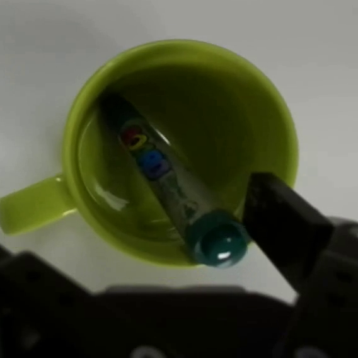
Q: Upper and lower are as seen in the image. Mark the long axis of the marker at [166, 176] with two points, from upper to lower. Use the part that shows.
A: [105, 96] and [234, 264]
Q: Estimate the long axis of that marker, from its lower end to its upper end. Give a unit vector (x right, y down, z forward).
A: (-0.43, -0.56, 0.71)
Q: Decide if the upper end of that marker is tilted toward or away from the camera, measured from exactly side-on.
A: Away
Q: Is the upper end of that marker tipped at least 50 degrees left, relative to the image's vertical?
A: Nope
